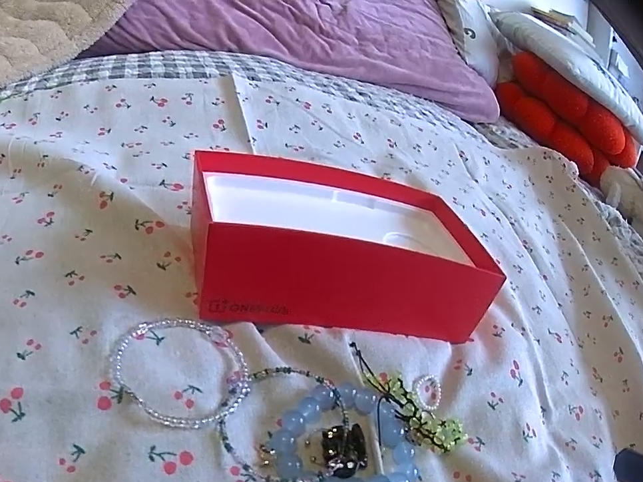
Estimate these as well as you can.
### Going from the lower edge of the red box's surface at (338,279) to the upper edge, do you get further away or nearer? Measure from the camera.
Nearer

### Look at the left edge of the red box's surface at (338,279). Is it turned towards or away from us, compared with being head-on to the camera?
Towards

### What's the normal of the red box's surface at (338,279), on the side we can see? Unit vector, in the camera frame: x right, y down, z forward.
(0.26, 0.55, -0.79)

